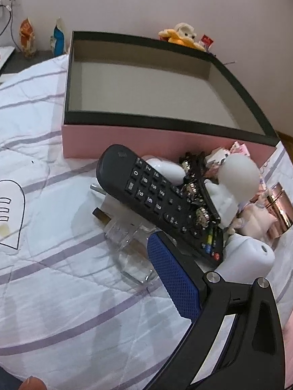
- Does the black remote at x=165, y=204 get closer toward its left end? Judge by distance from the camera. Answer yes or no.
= yes
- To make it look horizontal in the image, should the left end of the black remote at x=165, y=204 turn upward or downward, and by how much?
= turn it down by 37 degrees
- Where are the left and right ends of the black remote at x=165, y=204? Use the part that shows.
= x=99, y=157 and x=227, y=254
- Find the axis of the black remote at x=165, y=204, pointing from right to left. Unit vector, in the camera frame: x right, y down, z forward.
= (-0.76, -0.54, -0.35)
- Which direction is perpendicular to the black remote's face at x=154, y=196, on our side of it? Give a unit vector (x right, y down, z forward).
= (0.62, -0.38, -0.69)
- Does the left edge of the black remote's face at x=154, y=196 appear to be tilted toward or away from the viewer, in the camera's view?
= toward
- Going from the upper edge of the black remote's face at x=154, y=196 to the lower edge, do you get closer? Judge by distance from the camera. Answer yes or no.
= yes
